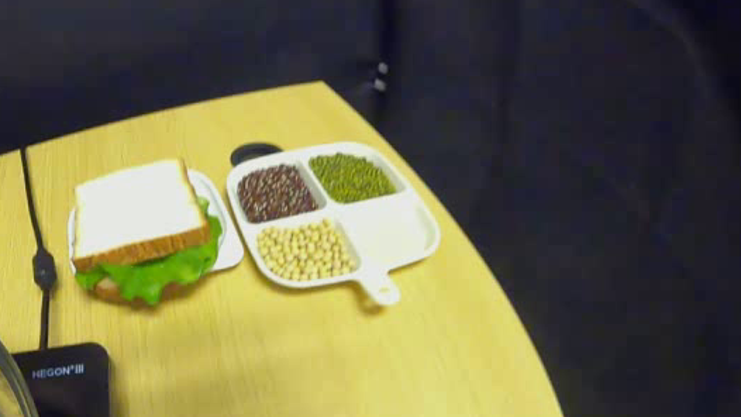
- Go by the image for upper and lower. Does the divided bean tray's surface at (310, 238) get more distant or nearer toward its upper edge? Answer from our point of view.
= more distant
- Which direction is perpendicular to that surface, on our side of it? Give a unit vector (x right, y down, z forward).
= [0.11, -0.71, -0.70]
